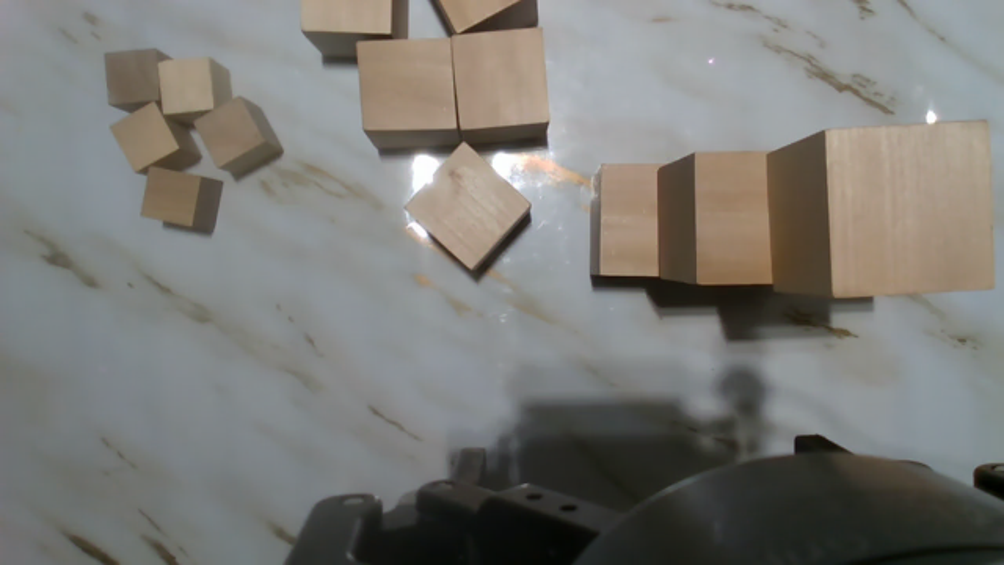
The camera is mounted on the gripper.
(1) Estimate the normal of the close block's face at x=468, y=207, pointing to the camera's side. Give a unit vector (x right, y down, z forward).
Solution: (-0.06, 0.06, -1.00)
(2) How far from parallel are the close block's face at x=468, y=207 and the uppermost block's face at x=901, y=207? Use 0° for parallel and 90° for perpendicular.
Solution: 5 degrees
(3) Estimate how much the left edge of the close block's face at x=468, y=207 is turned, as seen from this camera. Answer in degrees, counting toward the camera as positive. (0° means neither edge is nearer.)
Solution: -6
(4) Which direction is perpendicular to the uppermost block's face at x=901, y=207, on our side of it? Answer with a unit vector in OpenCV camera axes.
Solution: (0.02, 0.04, -1.00)
